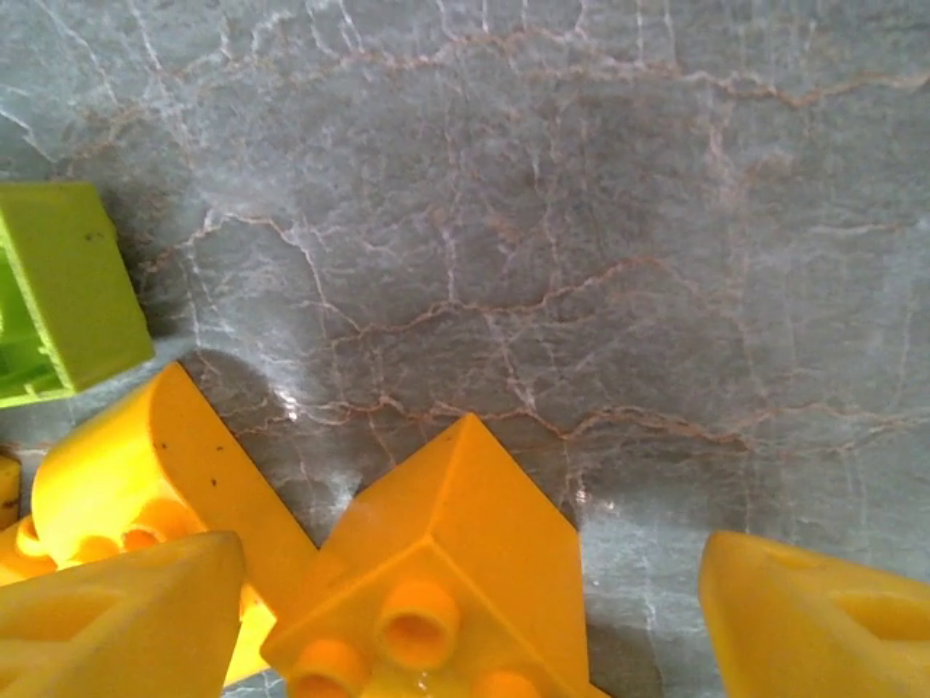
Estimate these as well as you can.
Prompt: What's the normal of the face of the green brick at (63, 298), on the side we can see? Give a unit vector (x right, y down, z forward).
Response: (0.96, -0.17, -0.22)

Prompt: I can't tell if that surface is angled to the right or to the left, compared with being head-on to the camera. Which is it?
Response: Right.

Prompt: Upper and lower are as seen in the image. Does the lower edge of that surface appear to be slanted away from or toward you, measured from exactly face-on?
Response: Toward.

